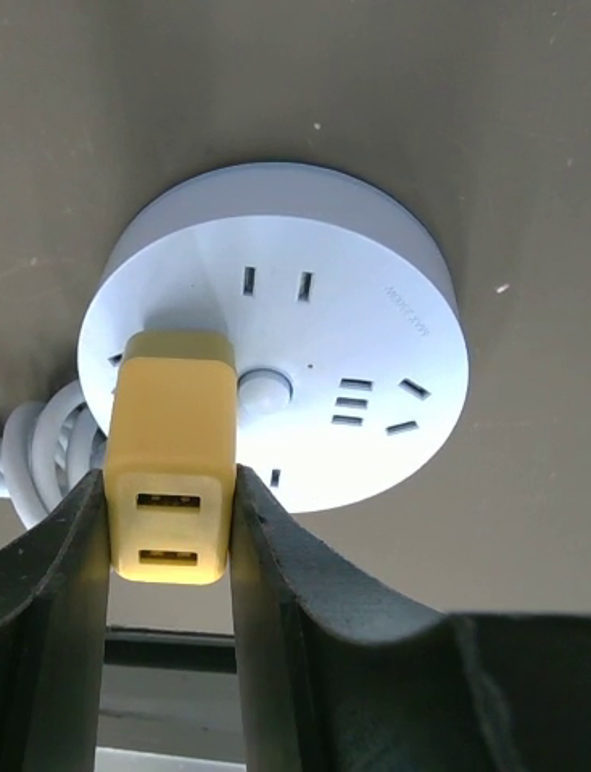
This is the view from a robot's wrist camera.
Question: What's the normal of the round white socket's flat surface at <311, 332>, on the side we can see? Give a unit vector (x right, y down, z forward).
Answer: x=0.01, y=0.64, z=-0.77

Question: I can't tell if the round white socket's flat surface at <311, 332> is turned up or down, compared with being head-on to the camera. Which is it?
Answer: down

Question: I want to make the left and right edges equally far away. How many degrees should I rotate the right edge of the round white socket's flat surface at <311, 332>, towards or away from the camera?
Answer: turn it 2° towards the camera

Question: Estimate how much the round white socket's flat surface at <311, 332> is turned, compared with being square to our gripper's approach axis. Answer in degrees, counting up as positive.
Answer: 10

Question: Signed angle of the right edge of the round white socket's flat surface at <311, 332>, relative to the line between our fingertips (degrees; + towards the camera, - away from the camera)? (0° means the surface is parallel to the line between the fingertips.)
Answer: 7

